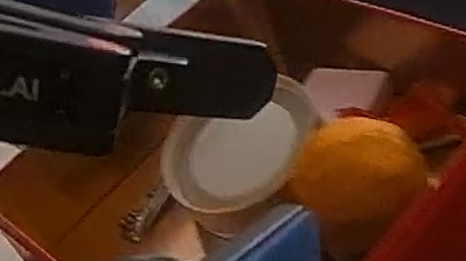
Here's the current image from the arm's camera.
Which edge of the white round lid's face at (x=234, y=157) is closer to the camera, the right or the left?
right
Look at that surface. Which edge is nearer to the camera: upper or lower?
lower
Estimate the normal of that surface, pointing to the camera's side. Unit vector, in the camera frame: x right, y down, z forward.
x=-0.46, y=-0.62, z=-0.64
